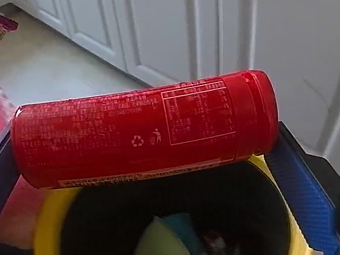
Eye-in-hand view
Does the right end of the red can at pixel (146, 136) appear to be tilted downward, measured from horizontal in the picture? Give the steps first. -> Ends: right (277, 108); left (13, 152)
Result: nope
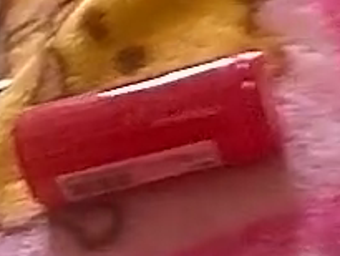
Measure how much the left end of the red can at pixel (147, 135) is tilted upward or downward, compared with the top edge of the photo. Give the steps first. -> Ends: left (19, 168); right (276, 100)
Result: down by 15°
